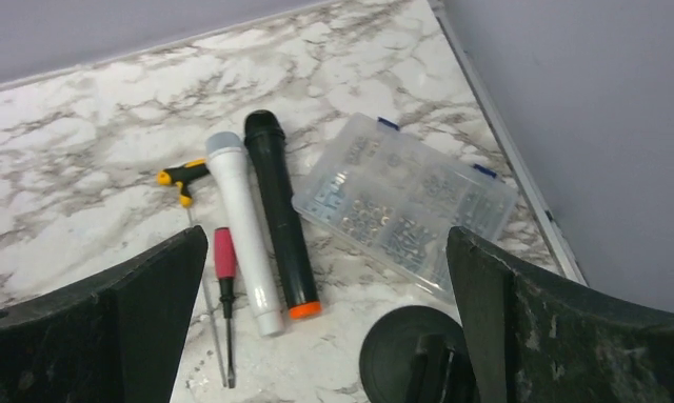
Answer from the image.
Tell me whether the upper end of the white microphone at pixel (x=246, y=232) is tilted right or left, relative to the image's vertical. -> left
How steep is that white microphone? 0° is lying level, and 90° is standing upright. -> 5°
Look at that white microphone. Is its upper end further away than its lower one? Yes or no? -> yes
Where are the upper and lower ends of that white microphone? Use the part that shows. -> (x=219, y=132) and (x=274, y=335)
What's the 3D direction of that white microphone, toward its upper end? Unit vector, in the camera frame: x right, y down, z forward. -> [-0.32, -0.90, 0.29]
